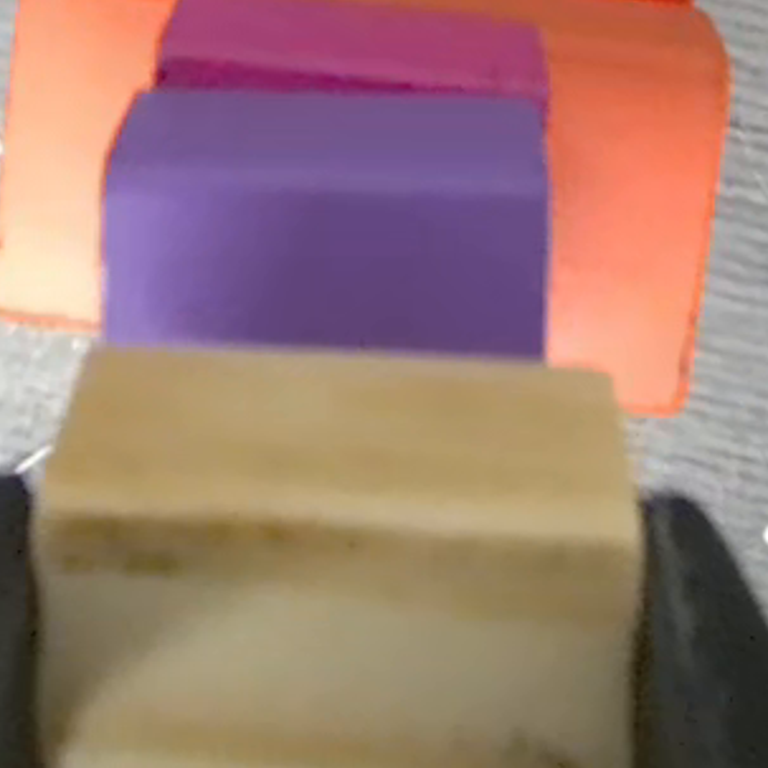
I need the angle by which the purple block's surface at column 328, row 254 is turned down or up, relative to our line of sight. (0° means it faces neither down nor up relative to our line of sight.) down by 16 degrees
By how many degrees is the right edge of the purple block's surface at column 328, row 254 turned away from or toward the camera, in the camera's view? toward the camera by 4 degrees
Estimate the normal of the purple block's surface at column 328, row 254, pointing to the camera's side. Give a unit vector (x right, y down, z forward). x=-0.03, y=0.33, z=-0.94
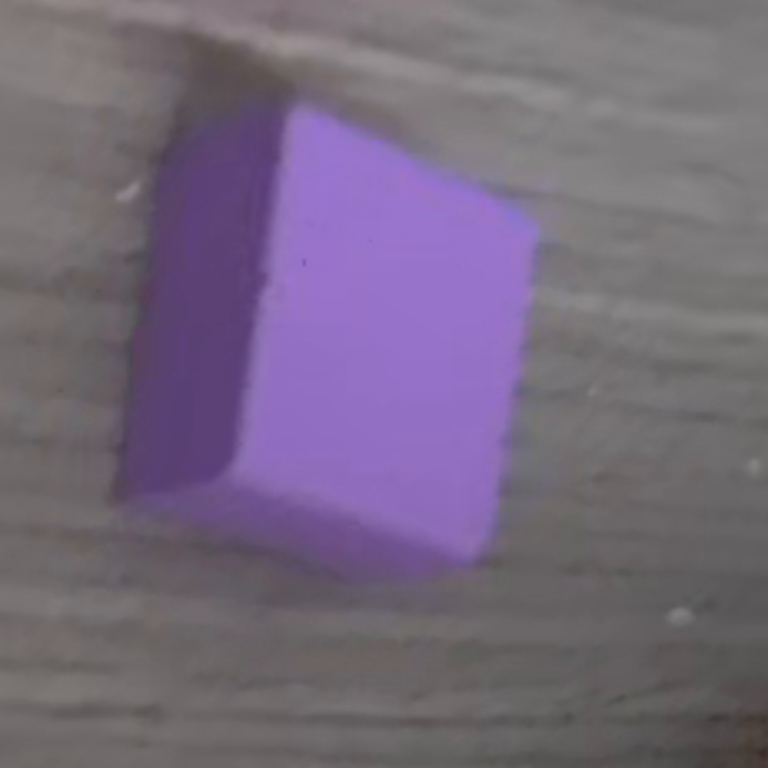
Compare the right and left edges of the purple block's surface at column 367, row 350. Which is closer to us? the left edge
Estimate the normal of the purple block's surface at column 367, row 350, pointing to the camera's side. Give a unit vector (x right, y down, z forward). x=0.70, y=-0.14, z=-0.70
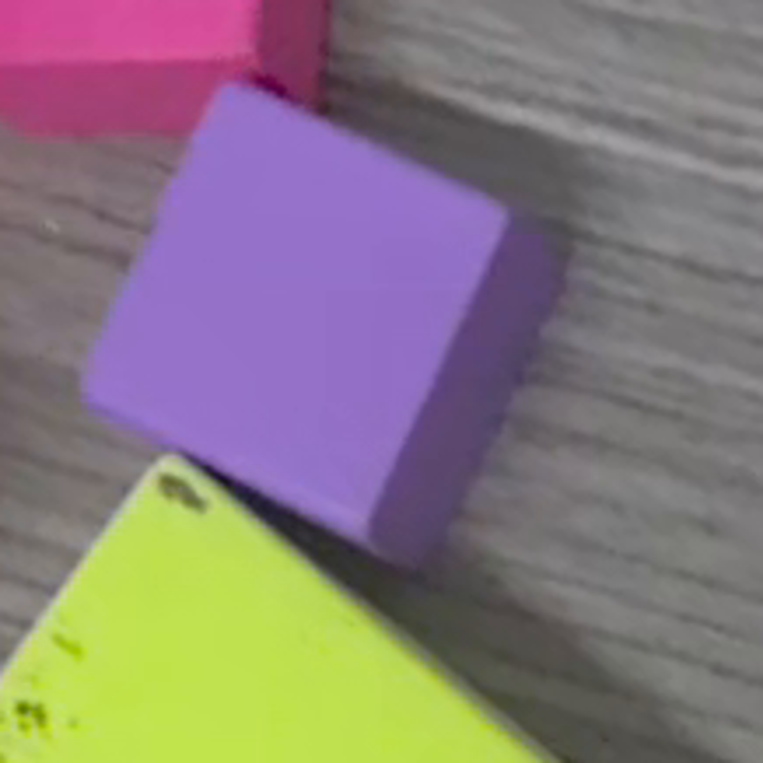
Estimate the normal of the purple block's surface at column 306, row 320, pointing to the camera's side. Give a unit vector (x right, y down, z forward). x=-0.37, y=-0.29, z=-0.88
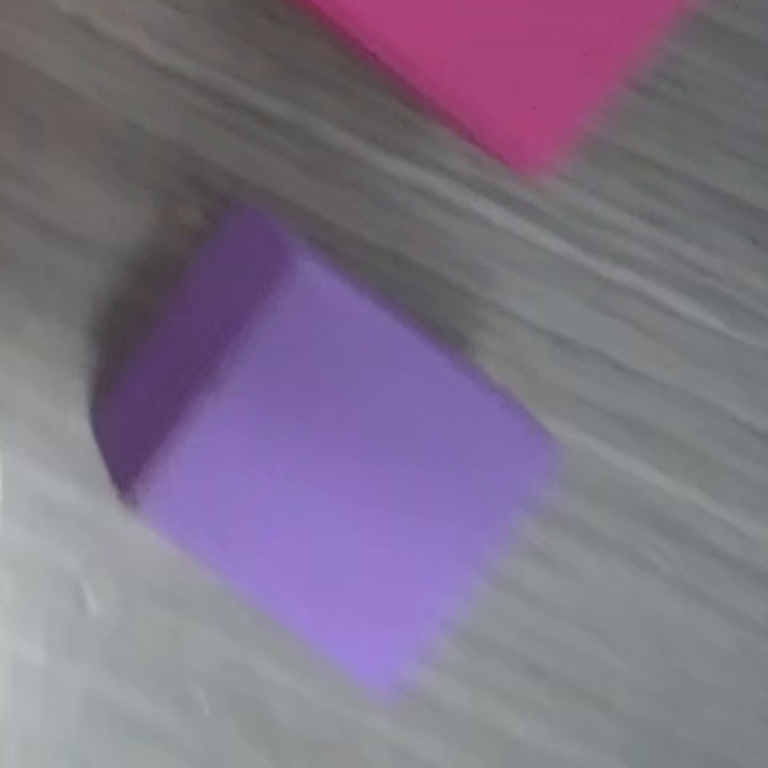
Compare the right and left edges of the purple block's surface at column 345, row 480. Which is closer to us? the left edge
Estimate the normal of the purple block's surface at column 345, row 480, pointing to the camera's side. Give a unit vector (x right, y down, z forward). x=0.38, y=0.43, z=-0.82
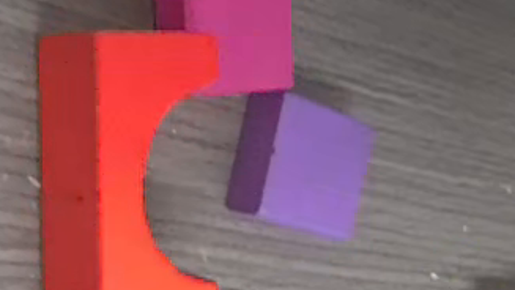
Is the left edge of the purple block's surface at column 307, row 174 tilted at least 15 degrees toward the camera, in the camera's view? yes
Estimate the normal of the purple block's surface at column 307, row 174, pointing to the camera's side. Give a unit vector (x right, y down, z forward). x=0.57, y=0.03, z=-0.82
